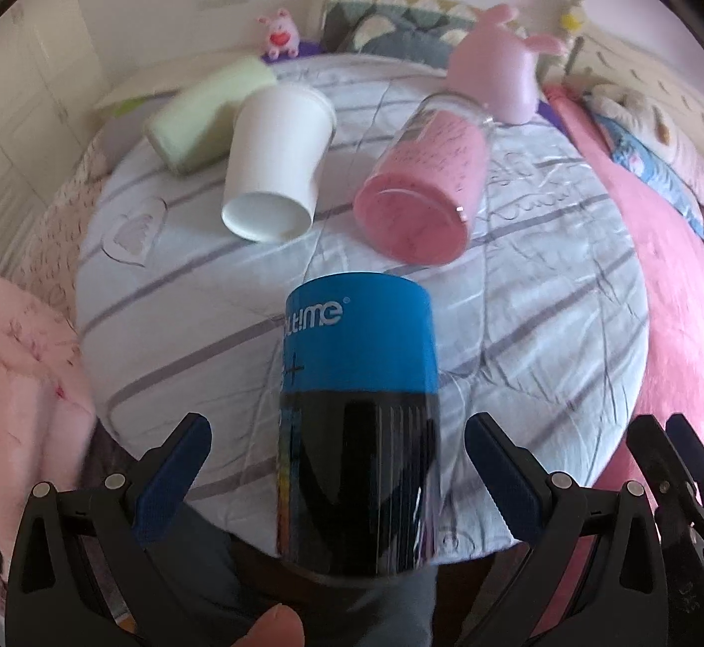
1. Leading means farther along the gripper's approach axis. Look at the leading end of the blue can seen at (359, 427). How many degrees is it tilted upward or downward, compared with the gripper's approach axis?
54 degrees up
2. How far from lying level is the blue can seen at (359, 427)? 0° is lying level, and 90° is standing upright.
1 degree
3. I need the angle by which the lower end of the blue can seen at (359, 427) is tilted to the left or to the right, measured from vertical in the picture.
0 degrees
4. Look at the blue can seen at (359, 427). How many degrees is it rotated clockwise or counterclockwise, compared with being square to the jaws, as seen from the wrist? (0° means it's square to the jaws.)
1 degree CW
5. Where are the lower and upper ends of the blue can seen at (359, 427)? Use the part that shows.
(357, 579) and (357, 272)
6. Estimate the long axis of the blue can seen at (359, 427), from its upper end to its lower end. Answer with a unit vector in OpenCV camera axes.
x=0.01, y=0.93, z=-0.36
